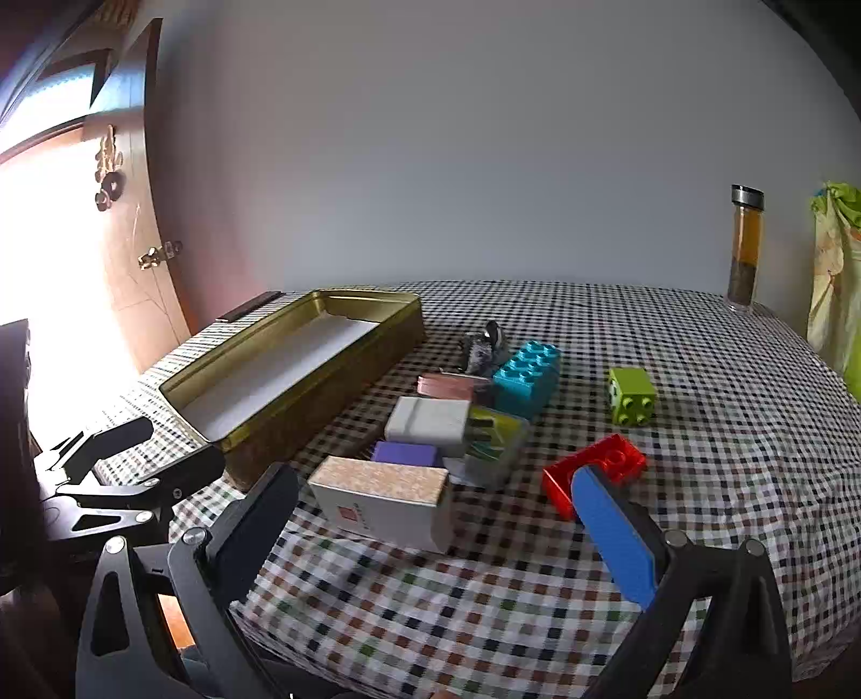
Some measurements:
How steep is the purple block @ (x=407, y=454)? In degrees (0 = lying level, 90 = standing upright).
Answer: 4 deg.
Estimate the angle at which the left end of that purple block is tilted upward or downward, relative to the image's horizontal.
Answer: Upward by 5 deg.
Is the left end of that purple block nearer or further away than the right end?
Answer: Further away.
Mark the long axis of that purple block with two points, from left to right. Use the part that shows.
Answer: (x=372, y=451) and (x=442, y=457)
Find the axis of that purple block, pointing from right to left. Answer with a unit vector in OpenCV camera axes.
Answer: [-0.98, -0.02, 0.17]
